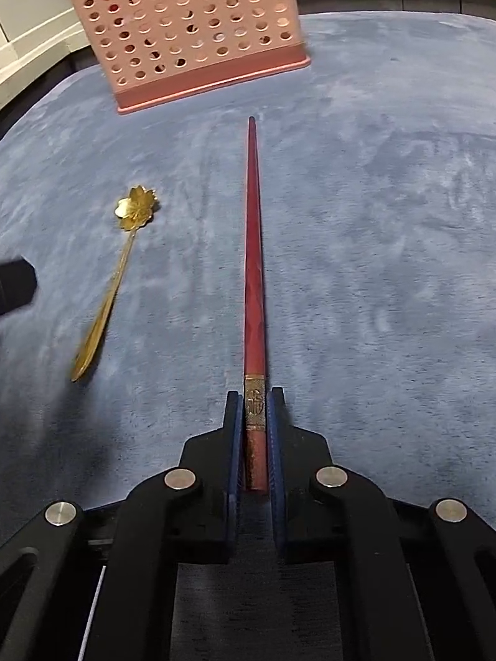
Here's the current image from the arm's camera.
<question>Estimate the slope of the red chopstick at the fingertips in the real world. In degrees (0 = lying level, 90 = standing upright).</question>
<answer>4°.</answer>
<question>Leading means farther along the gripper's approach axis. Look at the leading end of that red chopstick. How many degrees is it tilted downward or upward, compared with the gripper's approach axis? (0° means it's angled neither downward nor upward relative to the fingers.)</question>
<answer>Up by 36°.</answer>
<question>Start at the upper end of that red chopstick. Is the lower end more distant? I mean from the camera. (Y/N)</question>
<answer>N</answer>
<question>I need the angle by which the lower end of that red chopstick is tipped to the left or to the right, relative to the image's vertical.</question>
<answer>Right by 1°.</answer>
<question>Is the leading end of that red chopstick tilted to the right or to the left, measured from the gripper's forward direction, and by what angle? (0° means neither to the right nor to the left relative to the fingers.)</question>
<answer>Left by 1°.</answer>
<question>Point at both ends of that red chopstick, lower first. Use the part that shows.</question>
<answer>256,492 and 253,117</answer>
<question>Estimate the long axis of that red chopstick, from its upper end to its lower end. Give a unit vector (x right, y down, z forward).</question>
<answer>[0.00, 0.81, -0.58]</answer>
